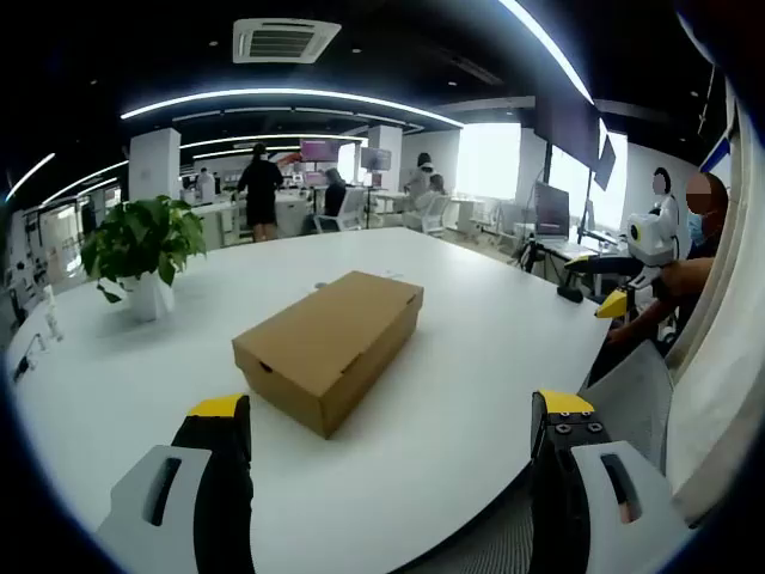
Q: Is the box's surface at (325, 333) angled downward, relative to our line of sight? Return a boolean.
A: False
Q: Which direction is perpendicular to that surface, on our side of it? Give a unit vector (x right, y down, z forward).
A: [0.05, -0.91, -0.42]
